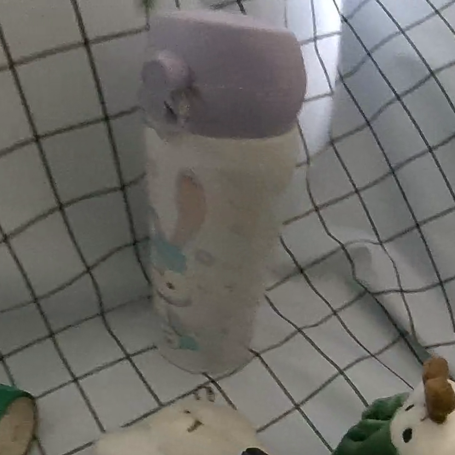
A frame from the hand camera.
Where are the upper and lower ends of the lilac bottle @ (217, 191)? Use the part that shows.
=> (222, 12) and (198, 373)
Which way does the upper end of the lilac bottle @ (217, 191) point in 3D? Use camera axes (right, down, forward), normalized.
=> x=0.10, y=-0.79, z=-0.60
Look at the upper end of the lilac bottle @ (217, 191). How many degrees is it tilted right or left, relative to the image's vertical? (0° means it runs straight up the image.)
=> 4° right
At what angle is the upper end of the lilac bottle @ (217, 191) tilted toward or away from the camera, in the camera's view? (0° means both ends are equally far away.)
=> 40° toward
